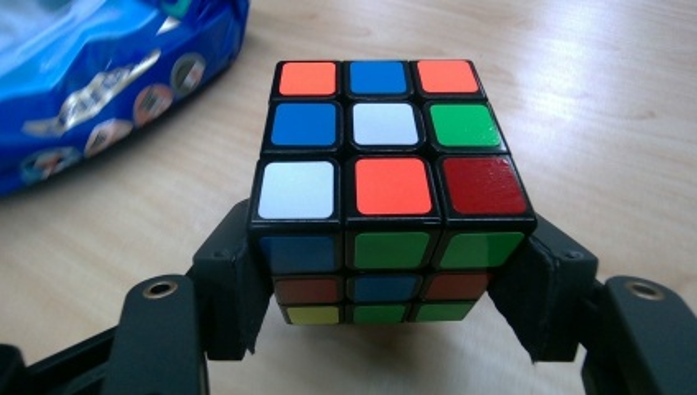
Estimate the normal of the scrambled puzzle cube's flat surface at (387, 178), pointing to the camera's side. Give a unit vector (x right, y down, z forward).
[0.02, -0.55, -0.83]
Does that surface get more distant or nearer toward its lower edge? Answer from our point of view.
nearer
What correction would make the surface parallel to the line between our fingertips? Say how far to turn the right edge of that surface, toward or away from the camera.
0 degrees
